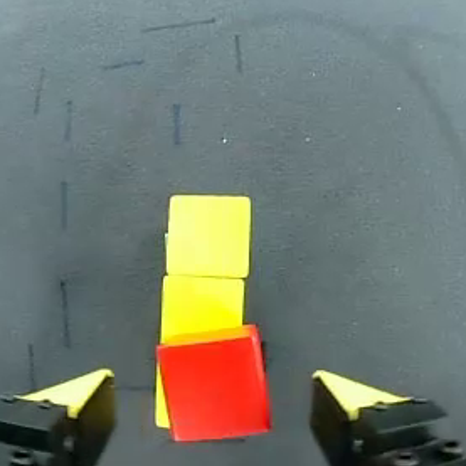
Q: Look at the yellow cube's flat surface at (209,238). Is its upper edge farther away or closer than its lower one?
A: farther away
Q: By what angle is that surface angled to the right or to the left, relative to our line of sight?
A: to the left by 4 degrees
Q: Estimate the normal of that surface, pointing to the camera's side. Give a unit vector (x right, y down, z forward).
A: [-0.01, -0.16, -0.99]
